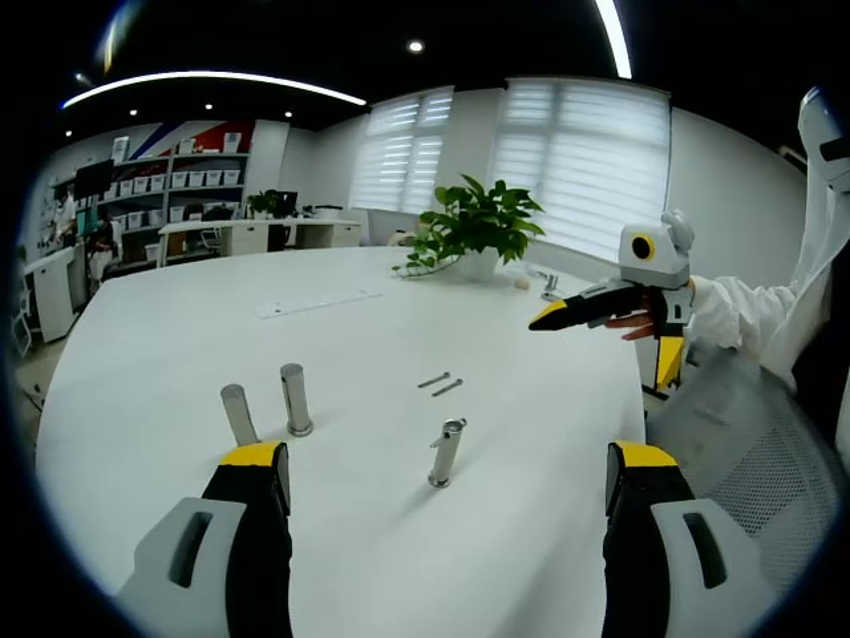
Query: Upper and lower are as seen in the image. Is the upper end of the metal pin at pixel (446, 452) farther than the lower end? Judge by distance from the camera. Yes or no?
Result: no
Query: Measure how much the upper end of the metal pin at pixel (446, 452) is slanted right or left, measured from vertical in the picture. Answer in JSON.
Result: {"direction": "right", "degrees": 15}
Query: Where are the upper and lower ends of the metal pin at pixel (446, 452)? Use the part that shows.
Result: (455, 417) and (436, 487)
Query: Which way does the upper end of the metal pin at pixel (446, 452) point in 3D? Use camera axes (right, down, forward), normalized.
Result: x=0.14, y=-0.93, z=-0.35
